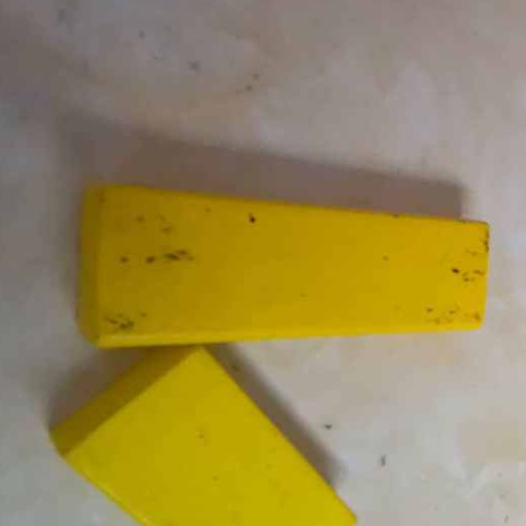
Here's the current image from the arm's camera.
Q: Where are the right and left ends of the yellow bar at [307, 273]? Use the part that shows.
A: [488, 277] and [80, 267]
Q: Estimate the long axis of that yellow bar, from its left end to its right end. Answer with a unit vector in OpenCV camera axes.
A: x=0.94, y=0.03, z=0.34
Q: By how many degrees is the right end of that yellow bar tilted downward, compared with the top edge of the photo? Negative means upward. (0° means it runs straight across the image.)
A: 1
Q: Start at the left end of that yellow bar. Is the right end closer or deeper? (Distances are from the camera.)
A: Deeper.
